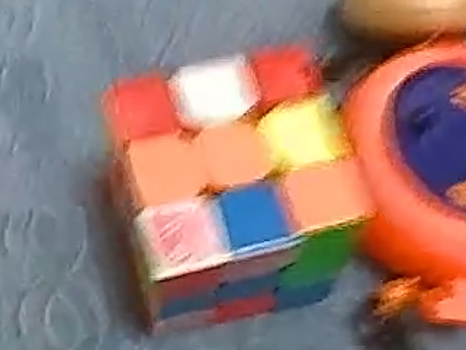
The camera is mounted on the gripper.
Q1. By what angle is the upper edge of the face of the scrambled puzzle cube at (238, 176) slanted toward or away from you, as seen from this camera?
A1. 26 degrees away

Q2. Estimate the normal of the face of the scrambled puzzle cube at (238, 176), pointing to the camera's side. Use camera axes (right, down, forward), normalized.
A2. [0.08, -0.44, -0.90]

